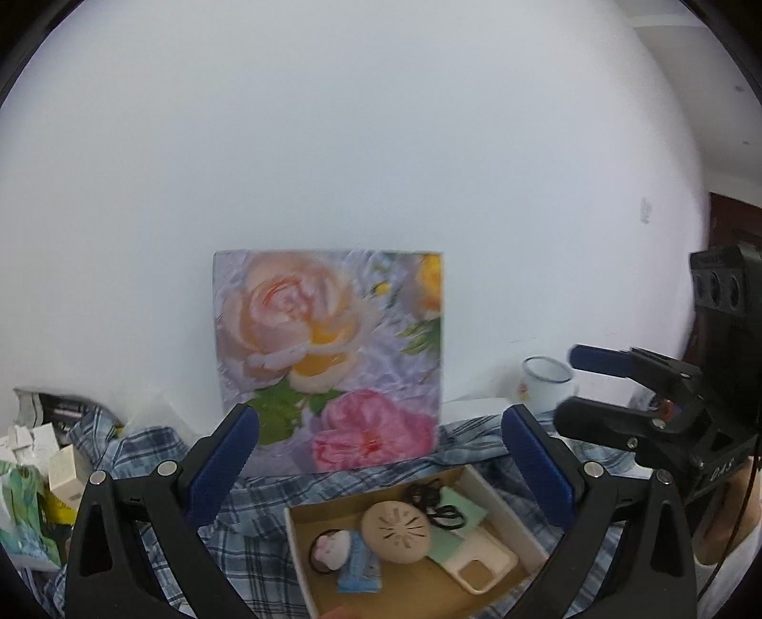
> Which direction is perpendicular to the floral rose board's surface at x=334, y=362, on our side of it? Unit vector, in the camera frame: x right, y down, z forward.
x=0.28, y=0.03, z=-0.96
